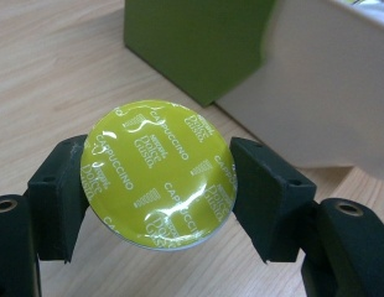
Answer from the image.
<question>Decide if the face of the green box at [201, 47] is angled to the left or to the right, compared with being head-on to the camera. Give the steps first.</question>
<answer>Normal (right, down, forward): (-0.66, 0.48, -0.57)
Result: to the left</answer>
